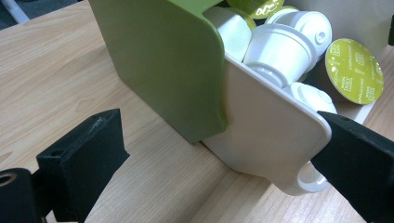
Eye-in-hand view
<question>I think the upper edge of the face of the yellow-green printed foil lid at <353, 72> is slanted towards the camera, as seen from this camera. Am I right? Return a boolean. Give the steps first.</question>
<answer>Normal (right, down, forward): x=0.14, y=-0.27, z=-0.95
Result: False</answer>
